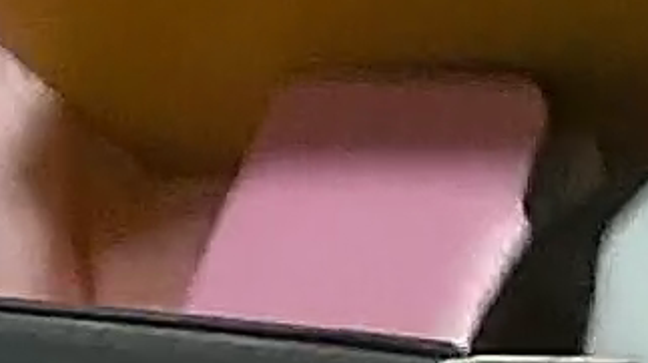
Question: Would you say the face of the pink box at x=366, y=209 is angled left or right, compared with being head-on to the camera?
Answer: Left.

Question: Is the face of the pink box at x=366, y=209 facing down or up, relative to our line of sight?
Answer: Up.

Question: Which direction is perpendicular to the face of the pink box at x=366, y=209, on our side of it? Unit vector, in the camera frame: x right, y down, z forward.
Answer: [-0.50, -0.56, -0.67]

